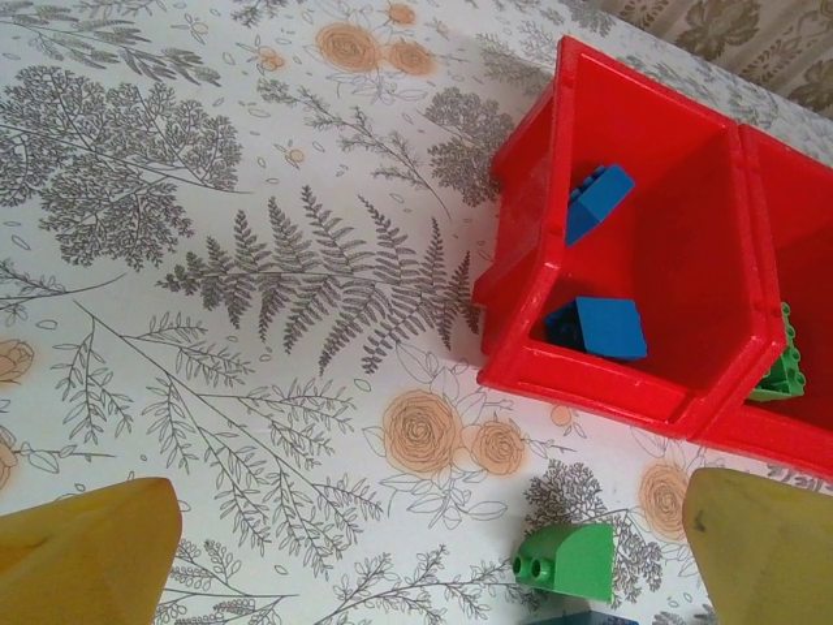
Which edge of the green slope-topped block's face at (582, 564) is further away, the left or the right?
Right
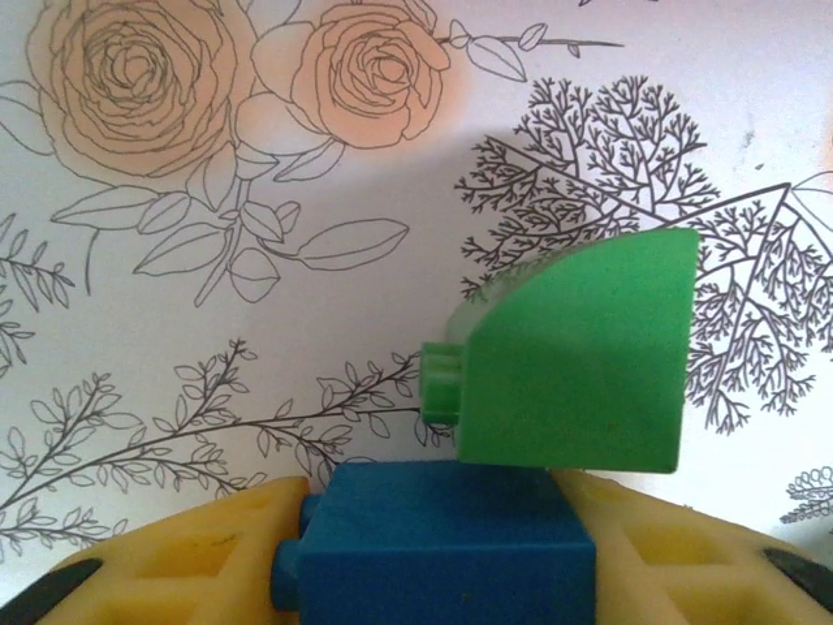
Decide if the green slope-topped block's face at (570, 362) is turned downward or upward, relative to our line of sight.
Down
